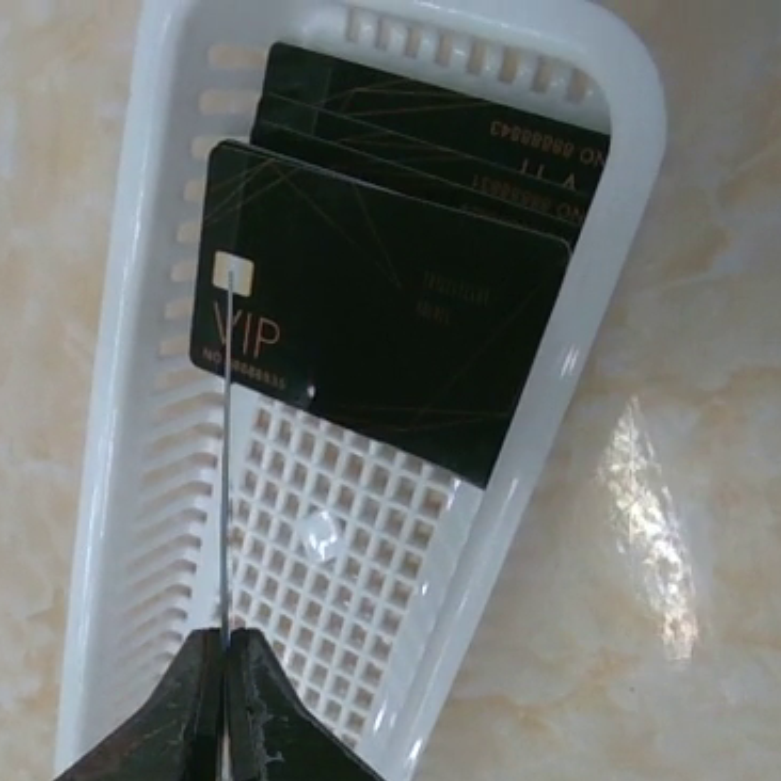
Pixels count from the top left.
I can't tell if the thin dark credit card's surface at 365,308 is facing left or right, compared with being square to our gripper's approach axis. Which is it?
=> Left.
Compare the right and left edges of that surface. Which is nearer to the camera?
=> Right.
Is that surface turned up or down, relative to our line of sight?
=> Down.
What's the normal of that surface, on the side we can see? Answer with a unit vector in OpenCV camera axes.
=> (-0.46, 0.27, -0.85)
